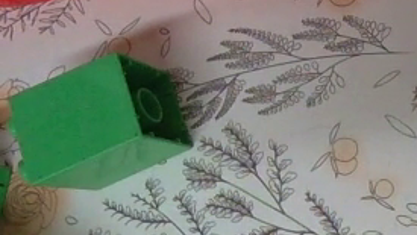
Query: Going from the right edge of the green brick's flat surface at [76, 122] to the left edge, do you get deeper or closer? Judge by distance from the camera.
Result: deeper
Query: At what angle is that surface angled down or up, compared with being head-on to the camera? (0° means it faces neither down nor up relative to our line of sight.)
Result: up by 10 degrees
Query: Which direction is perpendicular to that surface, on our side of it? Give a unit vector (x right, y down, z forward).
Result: (-0.46, -0.15, -0.88)
